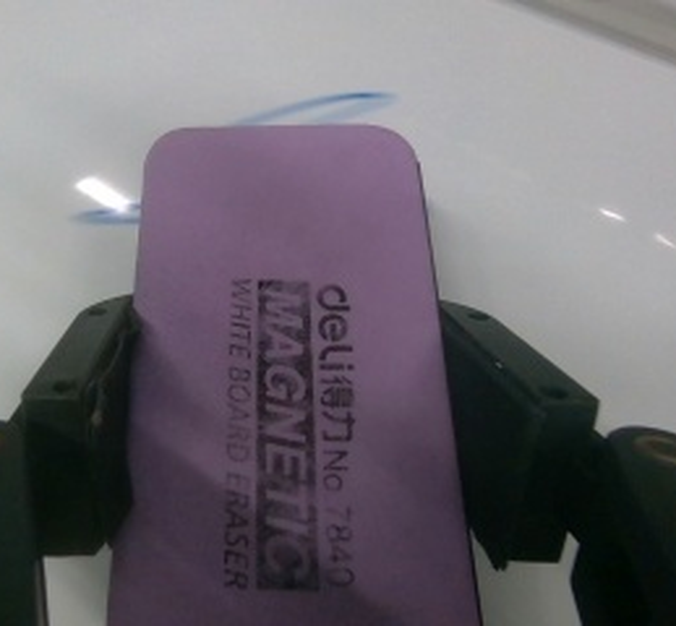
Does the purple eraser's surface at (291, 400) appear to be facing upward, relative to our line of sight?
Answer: yep
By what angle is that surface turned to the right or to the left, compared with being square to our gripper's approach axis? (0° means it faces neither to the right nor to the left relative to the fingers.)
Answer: to the left by 5 degrees
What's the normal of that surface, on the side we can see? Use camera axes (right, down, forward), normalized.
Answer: [0.13, -0.32, -0.94]
